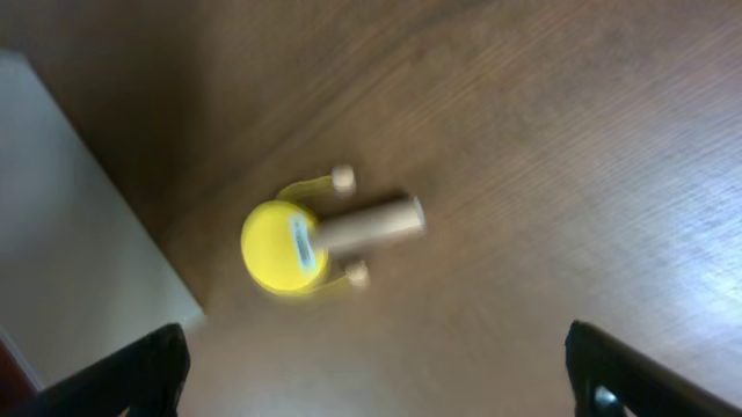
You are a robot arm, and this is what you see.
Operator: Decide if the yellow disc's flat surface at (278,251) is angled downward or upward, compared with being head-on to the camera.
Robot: downward
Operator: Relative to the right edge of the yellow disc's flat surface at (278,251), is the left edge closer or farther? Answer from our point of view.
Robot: farther
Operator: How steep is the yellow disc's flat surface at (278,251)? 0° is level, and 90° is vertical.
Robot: 2°
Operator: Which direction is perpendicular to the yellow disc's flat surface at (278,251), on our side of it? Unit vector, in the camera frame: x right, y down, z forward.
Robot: (-0.23, 0.13, -0.96)
